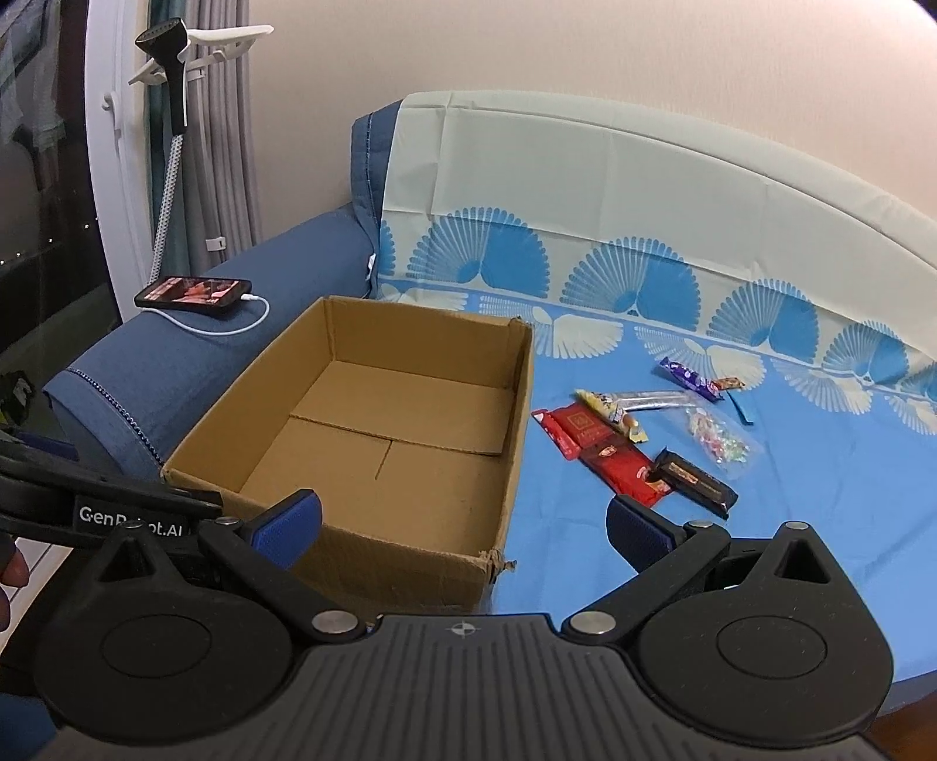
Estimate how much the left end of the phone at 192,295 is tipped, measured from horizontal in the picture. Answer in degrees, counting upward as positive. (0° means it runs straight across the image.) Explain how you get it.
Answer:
Ends: left 134,294; right 250,297
Result: 1
